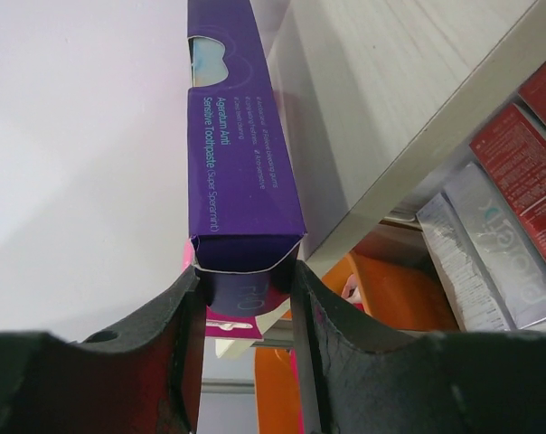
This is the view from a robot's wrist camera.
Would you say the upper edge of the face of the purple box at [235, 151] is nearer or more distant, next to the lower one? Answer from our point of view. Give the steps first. Normal (right, down, forward): [0.12, -0.61, -0.78]
Result: more distant
